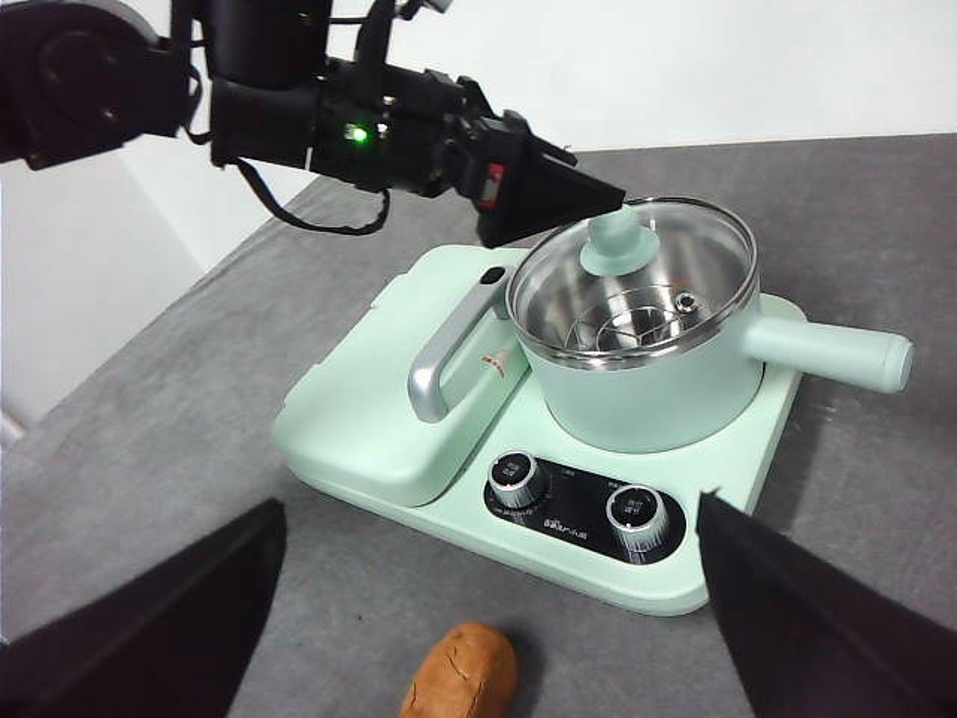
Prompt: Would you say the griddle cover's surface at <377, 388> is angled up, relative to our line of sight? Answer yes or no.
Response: yes

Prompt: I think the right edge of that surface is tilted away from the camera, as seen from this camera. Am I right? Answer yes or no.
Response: no

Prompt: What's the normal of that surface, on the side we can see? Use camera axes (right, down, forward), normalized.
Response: (-0.34, -0.69, -0.64)

